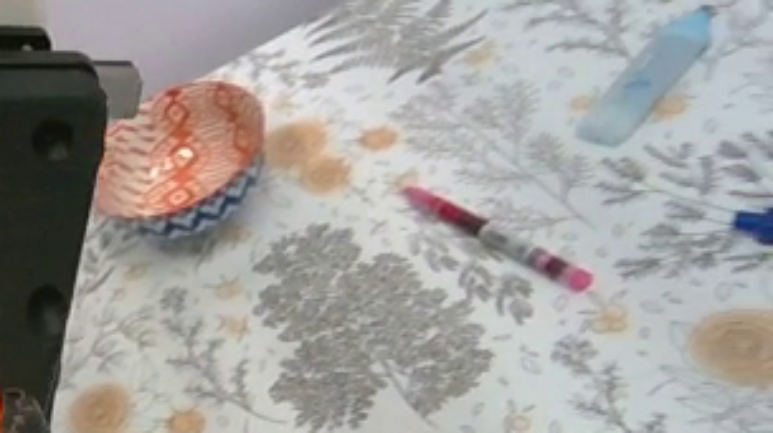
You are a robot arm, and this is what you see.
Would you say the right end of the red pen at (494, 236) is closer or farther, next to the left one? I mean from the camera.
Closer.
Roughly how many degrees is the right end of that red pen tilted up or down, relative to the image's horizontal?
28 degrees down.
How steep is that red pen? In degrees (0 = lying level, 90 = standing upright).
1 degree.
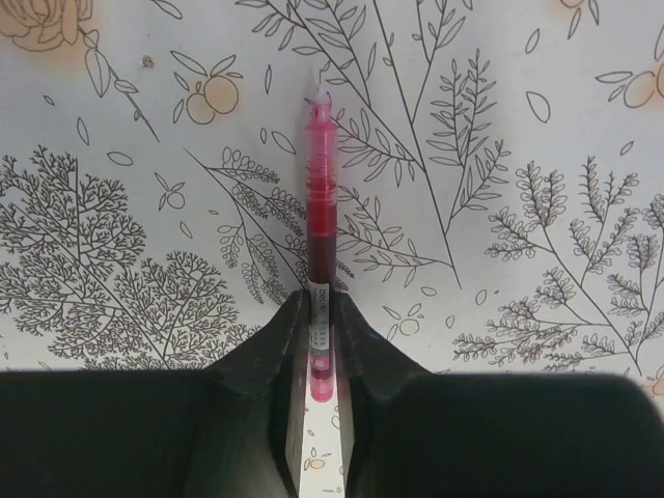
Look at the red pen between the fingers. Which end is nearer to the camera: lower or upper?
Upper.
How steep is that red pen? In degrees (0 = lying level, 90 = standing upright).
5 degrees.
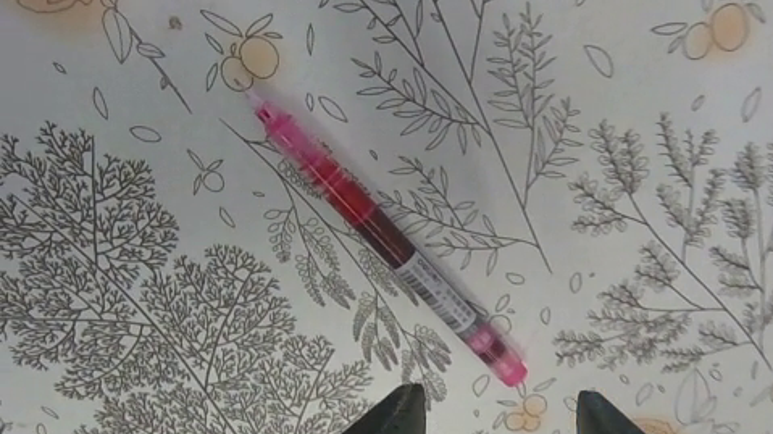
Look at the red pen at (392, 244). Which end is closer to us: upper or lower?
Upper.
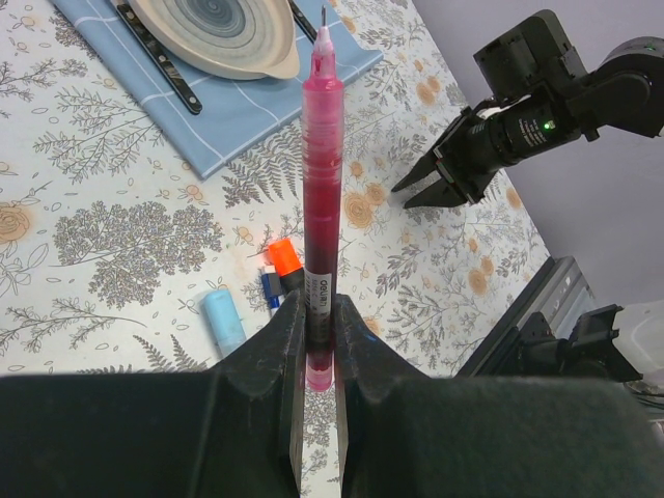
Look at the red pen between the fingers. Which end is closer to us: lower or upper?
Upper.
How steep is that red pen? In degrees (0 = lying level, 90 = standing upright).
45 degrees.
